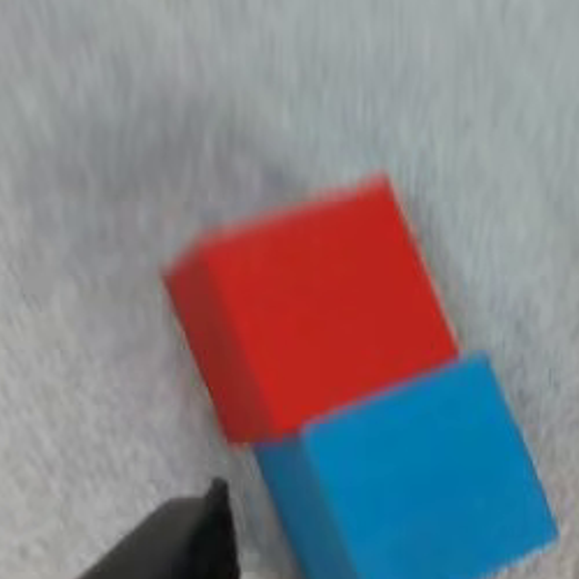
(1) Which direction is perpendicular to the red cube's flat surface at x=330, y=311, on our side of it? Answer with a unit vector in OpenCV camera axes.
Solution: (0.23, -0.16, -0.96)
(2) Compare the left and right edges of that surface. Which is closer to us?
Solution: left
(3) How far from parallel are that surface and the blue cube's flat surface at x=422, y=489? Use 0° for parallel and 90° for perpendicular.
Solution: 1 degree
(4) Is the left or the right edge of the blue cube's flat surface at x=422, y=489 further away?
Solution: right
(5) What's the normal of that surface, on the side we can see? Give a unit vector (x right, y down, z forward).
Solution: (0.25, -0.16, -0.96)
